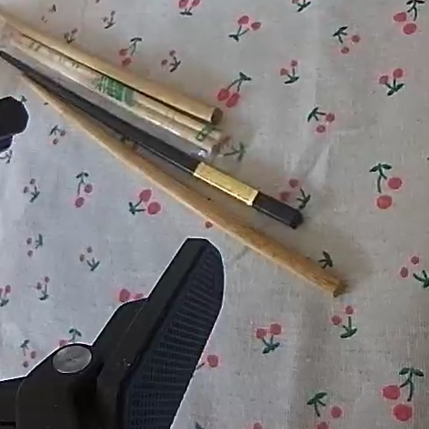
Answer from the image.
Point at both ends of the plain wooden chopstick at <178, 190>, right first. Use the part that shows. <344, 291> and <21, 77>
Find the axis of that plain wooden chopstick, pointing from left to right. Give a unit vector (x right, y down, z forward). x=0.71, y=0.44, z=-0.55
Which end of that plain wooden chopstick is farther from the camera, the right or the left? left
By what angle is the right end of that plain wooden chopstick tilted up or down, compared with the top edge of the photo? 34 deg down
